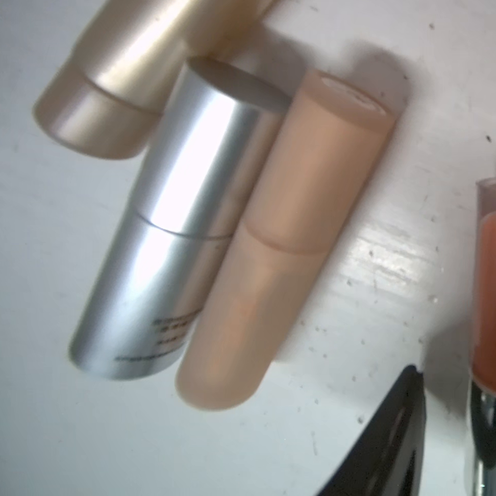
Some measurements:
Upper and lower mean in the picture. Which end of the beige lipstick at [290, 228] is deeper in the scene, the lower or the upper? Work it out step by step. Ends: upper [354, 86]; lower [206, 410]
Axis, lower to upper (right, down, forward): [0.27, -0.78, -0.57]
Result: Lower
